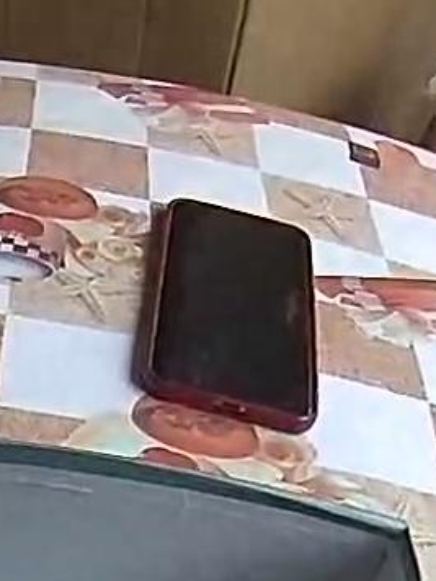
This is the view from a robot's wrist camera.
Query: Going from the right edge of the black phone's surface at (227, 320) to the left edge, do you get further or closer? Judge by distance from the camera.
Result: closer
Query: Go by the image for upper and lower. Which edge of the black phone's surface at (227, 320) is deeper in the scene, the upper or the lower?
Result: upper
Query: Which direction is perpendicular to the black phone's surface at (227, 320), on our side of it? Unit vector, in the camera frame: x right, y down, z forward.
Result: x=0.24, y=-0.79, z=-0.57
